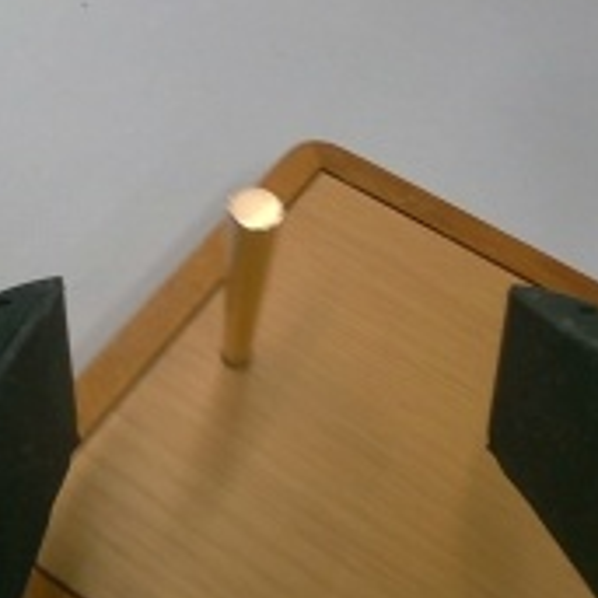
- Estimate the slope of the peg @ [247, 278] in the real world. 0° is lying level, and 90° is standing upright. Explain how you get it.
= Ends: upper [262, 187]; lower [233, 367]
Axis, lower to upper (right, down, forward): x=0.16, y=-0.68, z=-0.72
Up: x=0.18, y=-0.59, z=-0.79
Result: 84°
